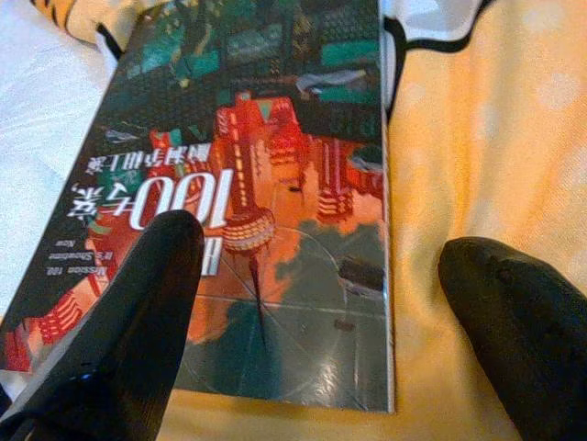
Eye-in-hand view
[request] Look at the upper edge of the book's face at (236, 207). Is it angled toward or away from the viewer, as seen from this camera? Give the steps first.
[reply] Normal (right, down, forward): [-0.30, -0.42, -0.86]
Result: away from the viewer
